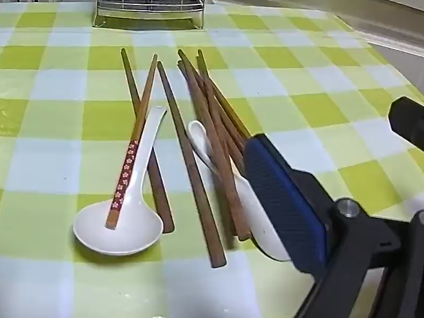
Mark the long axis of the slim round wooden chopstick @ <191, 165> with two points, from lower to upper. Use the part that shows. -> <219, 267> and <159, 62>
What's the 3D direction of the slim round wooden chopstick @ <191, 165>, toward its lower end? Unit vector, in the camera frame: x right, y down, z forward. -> x=0.28, y=0.73, z=-0.62
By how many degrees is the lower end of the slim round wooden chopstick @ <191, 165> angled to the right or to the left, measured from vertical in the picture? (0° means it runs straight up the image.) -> Right by 17 degrees.
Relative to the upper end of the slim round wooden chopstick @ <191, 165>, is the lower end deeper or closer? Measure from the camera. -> Closer.
